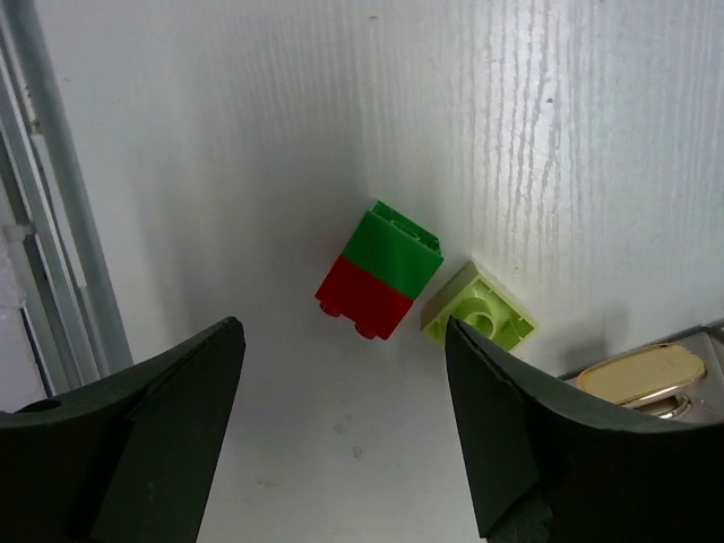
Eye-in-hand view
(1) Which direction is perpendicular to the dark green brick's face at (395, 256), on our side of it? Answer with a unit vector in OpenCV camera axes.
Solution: x=-0.13, y=0.28, z=-0.95
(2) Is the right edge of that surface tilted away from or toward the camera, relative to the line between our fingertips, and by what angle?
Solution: 7 degrees toward
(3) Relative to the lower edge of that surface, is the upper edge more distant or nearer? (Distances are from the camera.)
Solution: Nearer
